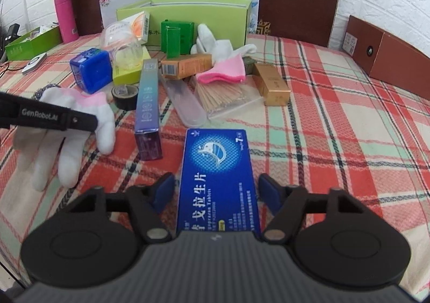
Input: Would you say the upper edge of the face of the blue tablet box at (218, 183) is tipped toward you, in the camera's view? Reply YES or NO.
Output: NO
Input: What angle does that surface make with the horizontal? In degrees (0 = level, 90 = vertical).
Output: 2 degrees
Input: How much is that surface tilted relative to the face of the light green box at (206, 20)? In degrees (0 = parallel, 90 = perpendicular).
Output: 87 degrees
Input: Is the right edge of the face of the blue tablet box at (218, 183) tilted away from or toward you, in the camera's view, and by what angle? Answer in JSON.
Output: {"direction": "away", "degrees": 3}
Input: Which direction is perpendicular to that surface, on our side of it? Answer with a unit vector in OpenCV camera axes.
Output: x=0.03, y=-0.65, z=-0.76
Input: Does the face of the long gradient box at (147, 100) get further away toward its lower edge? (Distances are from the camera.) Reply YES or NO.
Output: NO
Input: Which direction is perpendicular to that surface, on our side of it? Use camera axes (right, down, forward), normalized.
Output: x=0.07, y=-0.63, z=-0.77
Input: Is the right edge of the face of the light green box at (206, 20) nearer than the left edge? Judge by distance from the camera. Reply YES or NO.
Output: YES
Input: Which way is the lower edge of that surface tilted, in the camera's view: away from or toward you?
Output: Away
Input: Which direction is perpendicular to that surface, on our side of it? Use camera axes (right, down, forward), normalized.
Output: x=-0.21, y=0.77, z=-0.60
